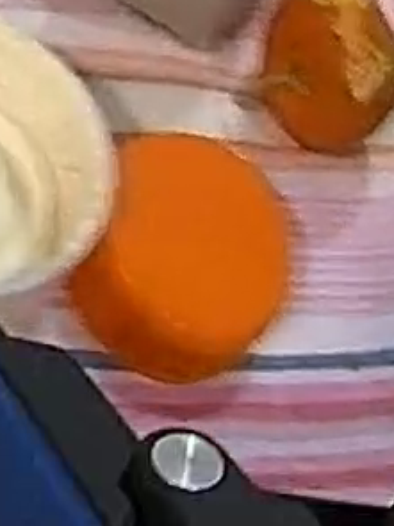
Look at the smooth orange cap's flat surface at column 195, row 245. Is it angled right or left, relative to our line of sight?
Right.
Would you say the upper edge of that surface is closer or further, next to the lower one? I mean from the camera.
Further.
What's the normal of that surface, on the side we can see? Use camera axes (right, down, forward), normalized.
[0.49, -0.46, -0.74]
